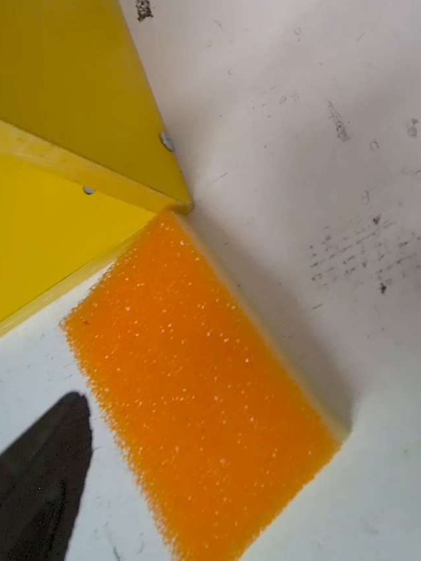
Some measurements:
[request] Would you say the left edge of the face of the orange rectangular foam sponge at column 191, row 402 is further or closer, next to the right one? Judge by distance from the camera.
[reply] Further.
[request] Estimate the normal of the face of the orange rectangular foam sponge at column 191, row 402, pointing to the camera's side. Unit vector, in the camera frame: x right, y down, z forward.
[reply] x=-0.52, y=-0.07, z=-0.85
